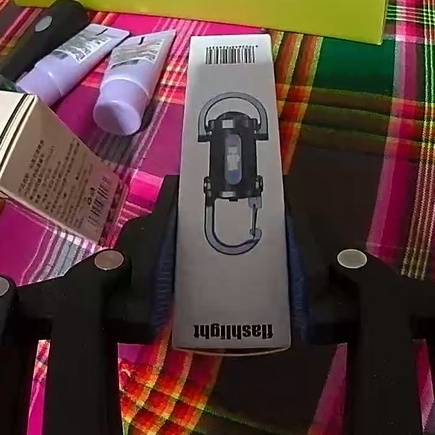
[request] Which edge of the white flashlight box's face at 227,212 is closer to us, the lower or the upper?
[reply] the lower edge
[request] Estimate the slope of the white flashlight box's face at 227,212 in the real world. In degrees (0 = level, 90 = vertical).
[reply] 9°
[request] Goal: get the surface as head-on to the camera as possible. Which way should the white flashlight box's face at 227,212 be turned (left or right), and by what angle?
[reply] turn it right by 4°
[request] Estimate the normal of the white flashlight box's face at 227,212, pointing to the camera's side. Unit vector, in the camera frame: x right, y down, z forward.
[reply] (-0.10, -0.28, -0.95)
